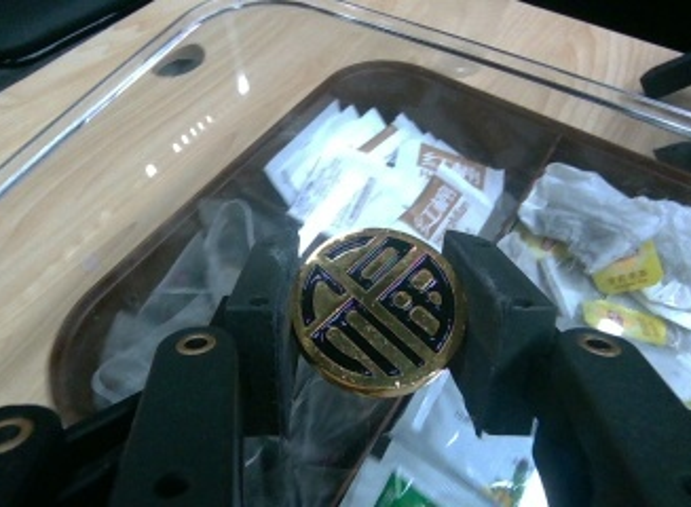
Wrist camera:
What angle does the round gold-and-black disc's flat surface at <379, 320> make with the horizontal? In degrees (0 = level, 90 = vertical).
5°
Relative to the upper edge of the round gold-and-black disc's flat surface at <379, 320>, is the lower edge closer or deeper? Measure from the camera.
closer
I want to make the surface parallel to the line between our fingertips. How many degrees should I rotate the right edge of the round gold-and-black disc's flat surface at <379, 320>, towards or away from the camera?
turn it 4° away from the camera
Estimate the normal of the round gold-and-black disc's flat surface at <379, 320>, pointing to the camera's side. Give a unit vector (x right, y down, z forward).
(-0.04, -0.49, -0.87)
